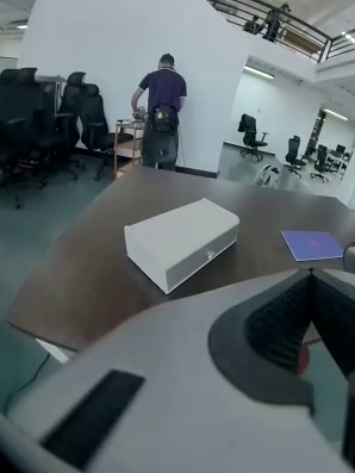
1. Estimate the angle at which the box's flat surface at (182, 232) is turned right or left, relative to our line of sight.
5° right
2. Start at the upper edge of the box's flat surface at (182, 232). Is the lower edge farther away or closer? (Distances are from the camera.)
closer
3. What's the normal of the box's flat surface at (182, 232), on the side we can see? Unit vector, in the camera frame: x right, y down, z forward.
x=0.03, y=-0.75, z=-0.66
